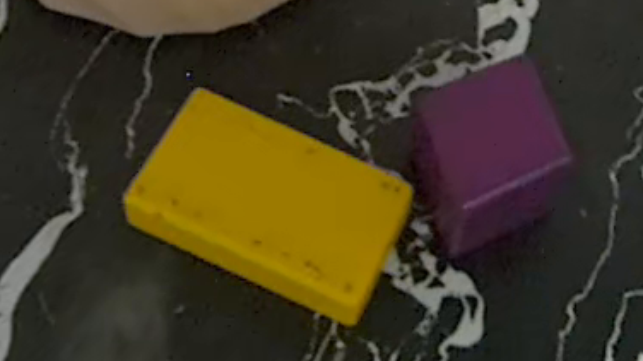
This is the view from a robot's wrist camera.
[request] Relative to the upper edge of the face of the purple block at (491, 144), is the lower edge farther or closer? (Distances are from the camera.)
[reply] Closer.
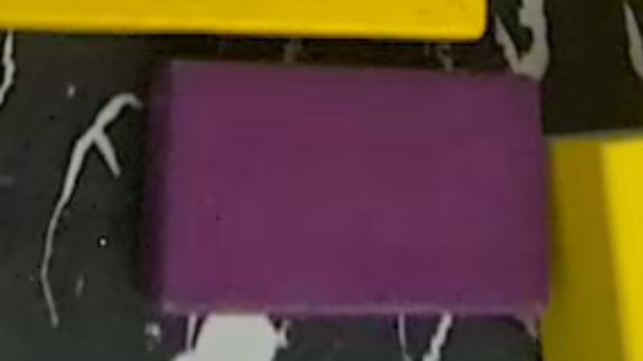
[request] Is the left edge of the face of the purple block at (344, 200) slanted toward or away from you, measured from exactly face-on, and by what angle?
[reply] Toward by 18 deg.
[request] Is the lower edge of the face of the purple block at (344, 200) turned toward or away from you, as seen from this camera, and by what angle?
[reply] Away by 2 deg.
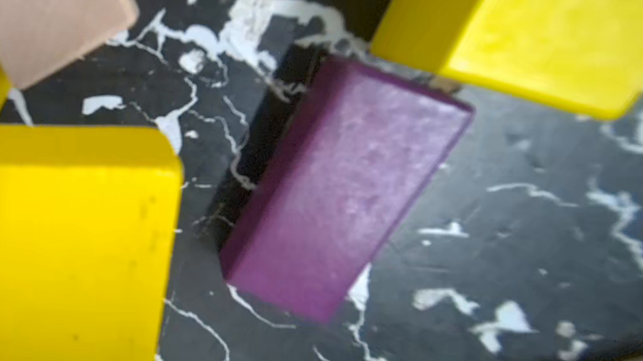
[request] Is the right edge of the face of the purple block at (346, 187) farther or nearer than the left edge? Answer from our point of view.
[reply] Farther.
